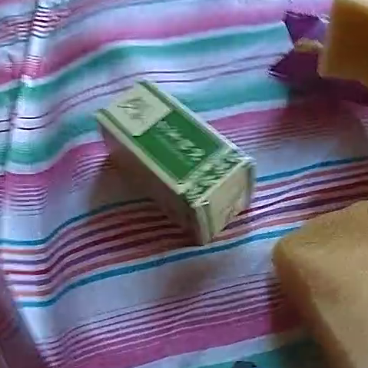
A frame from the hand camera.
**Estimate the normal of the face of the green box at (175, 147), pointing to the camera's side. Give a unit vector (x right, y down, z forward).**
[-0.15, -0.54, -0.83]

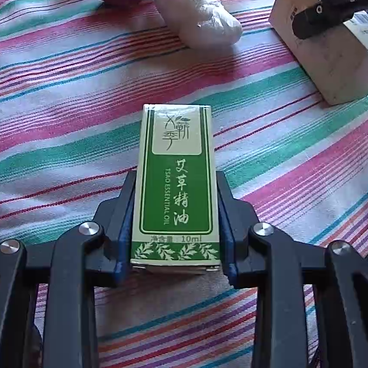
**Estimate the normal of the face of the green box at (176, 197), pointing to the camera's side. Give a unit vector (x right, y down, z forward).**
[-0.01, -0.36, -0.93]

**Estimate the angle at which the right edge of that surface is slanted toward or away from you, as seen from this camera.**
toward me by 2 degrees

